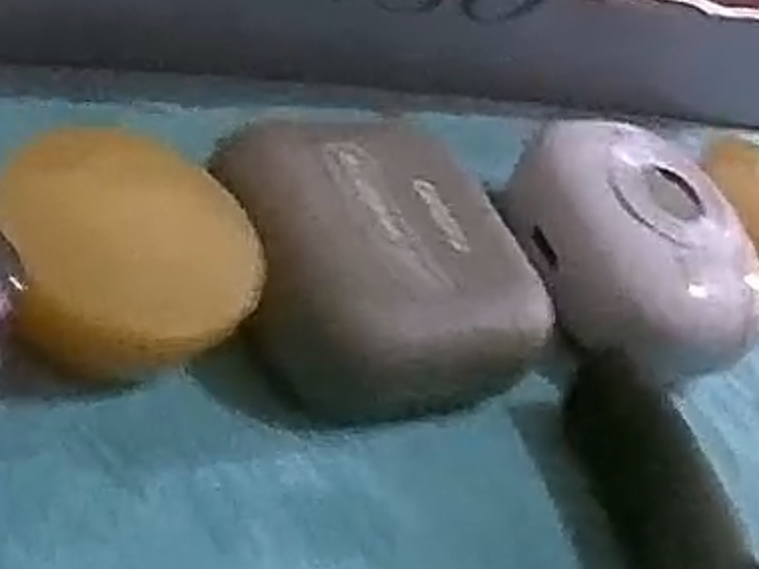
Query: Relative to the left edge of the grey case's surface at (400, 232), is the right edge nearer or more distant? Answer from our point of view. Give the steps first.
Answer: Normal (right, down, forward): x=0.45, y=-0.64, z=-0.62
Result: More distant.
